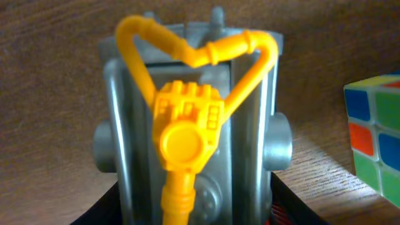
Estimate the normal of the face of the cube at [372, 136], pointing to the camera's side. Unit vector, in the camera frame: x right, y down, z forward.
x=-0.96, y=0.23, z=0.13
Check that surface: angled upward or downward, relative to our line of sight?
Down.
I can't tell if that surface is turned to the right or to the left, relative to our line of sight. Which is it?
Left.
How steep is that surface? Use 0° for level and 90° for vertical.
88°.
